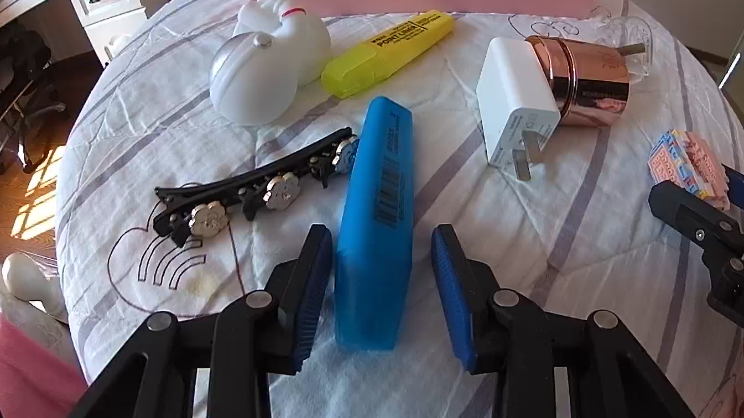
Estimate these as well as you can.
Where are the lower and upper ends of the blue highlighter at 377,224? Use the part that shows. 366,351 and 387,96
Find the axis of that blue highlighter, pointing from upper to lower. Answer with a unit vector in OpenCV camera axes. x=-0.08, y=0.87, z=-0.49
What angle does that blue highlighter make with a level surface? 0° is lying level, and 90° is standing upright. 0 deg.
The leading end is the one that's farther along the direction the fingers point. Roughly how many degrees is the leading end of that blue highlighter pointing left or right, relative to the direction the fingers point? Right by 5 deg.
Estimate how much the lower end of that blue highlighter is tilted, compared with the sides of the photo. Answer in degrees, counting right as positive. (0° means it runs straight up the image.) -5
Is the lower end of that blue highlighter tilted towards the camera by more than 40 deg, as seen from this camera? No.
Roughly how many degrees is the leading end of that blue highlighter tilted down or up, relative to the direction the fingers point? Up by 35 deg.
